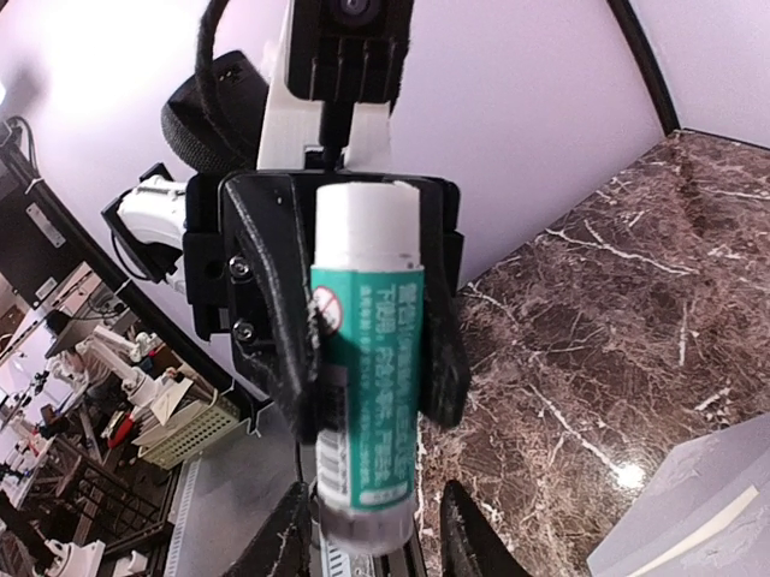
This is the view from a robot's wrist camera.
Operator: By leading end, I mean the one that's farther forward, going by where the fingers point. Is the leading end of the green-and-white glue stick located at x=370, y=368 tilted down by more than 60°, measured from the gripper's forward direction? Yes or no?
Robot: no
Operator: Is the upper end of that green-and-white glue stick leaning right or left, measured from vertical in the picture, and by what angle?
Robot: 0°
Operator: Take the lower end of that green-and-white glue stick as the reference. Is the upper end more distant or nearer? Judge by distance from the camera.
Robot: nearer
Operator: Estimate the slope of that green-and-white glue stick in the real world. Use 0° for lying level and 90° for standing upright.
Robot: 47°
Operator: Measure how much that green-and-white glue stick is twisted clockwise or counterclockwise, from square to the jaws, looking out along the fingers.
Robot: 1° clockwise
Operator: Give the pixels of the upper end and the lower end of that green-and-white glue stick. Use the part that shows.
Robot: x=371, y=182 and x=369, y=554
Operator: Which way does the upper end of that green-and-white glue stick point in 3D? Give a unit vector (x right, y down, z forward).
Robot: (0.01, -1.00, -0.10)
